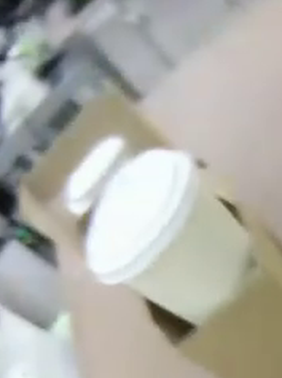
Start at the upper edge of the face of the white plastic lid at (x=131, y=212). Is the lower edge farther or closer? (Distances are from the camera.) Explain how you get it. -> Normal (right, down, forward): [-0.67, -0.56, -0.48]
Result: closer
